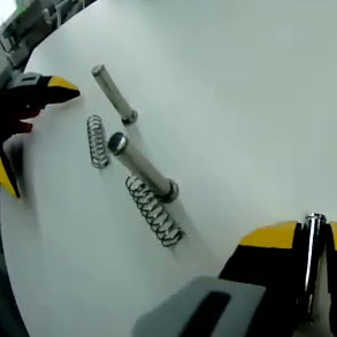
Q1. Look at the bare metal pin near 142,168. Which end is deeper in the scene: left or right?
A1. Right.

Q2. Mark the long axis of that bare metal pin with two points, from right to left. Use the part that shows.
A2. 175,198 and 111,136

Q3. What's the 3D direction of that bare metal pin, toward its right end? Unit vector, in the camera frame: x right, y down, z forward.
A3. [0.44, 0.45, 0.78]

